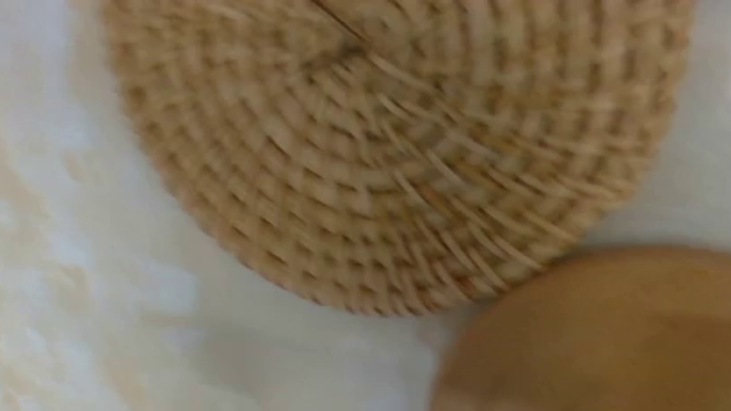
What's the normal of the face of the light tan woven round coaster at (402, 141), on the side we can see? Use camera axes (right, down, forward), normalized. [-0.33, 0.25, -0.91]
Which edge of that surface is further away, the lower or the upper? lower
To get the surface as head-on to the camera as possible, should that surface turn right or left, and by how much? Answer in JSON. {"turn": "right", "degrees": 17}
